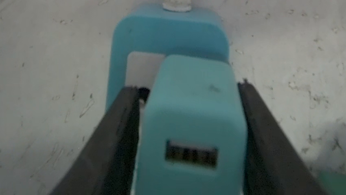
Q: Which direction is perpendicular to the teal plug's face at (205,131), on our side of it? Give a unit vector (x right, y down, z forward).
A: (-0.09, 0.41, -0.91)
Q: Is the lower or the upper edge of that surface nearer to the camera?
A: upper
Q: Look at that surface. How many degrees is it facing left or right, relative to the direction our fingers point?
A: left by 4°
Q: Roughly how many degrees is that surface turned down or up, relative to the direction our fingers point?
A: up by 30°
